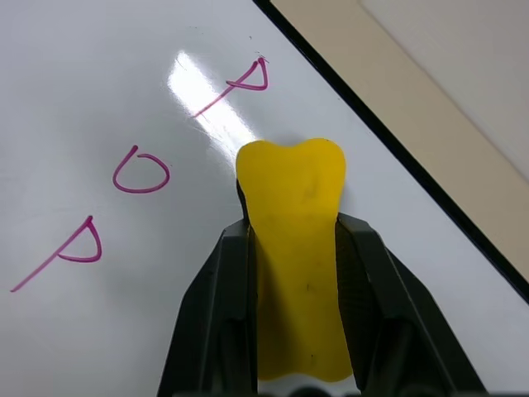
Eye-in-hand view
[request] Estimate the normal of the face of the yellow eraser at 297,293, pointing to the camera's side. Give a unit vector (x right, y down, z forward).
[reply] x=0.00, y=-0.06, z=-1.00
